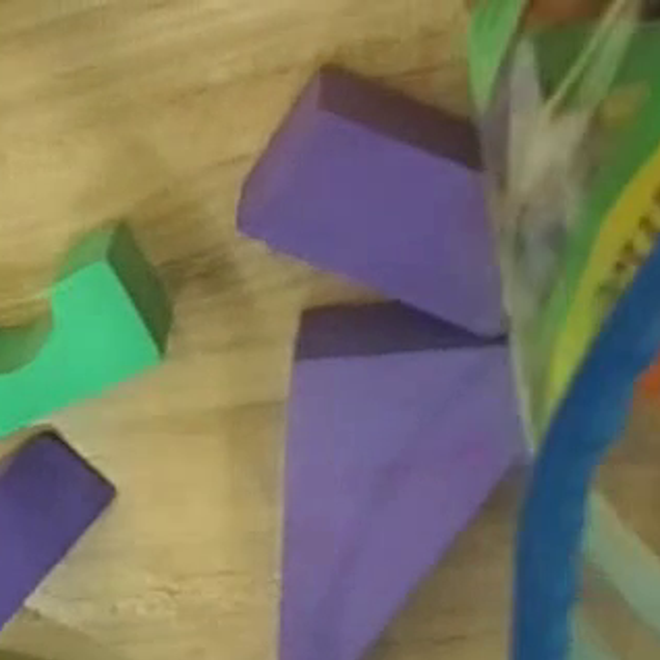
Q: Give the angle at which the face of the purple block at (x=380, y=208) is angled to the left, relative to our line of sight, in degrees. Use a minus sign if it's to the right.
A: 2
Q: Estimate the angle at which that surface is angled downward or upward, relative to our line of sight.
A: down by 24°
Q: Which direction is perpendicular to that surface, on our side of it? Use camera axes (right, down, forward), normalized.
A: [-0.05, 0.47, -0.88]
